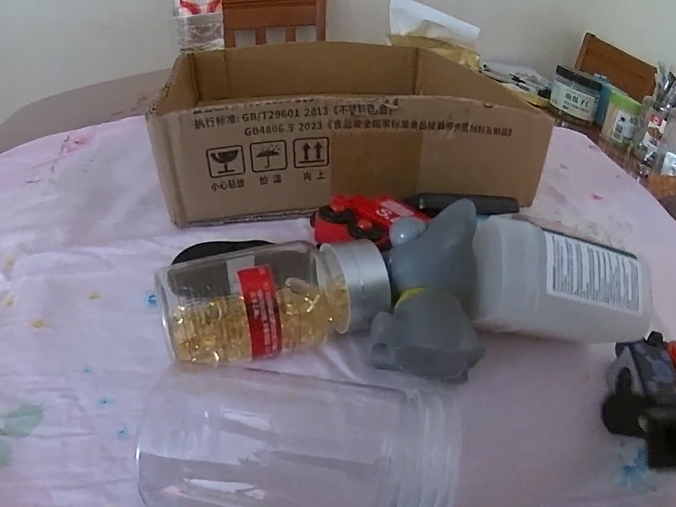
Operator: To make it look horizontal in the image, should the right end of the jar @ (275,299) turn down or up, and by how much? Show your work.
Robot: Ends: right (388,277); left (163,325)
Result: Turn it 12 degrees down.
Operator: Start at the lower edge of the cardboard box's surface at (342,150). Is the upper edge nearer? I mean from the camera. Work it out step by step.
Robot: Normal (right, down, forward): x=0.21, y=0.59, z=-0.78
Result: Yep.
